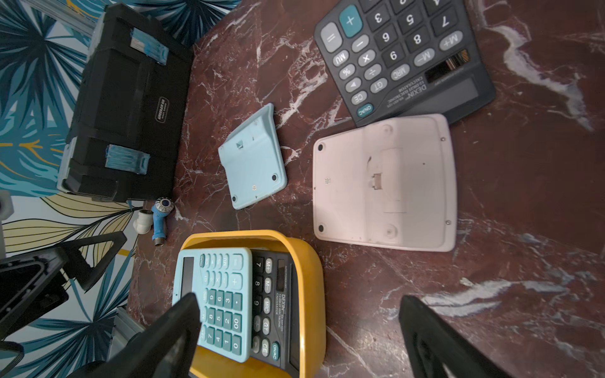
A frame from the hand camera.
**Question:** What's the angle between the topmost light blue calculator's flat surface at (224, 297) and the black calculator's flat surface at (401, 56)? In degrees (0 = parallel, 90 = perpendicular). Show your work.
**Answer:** Normal (right, down, forward): (-0.55, -0.17, -0.82)
Other normal: (-0.31, 0.48, -0.82)
Result: 41°

